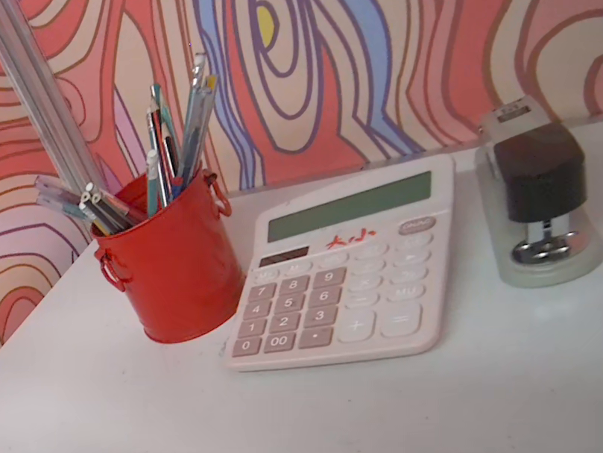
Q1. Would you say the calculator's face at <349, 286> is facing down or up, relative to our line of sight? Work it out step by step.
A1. Normal (right, down, forward): x=-0.33, y=-0.73, z=-0.60
Result: up

